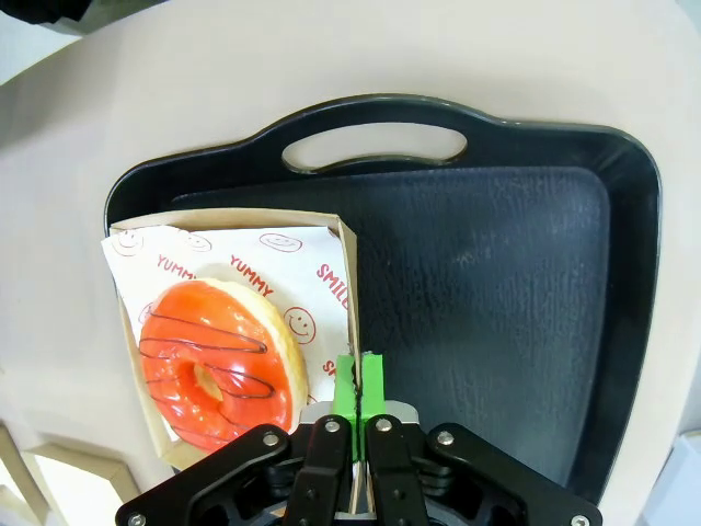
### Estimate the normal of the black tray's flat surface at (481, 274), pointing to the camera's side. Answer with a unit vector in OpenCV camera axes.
(-0.09, 0.23, -0.97)

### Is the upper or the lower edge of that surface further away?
the lower edge

